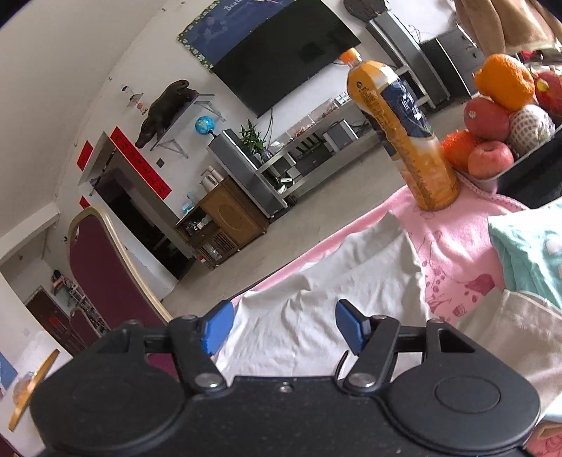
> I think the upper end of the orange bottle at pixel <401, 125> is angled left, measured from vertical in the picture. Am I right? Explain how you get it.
Ends: upper <349, 49>; lower <443, 208>
Result: yes
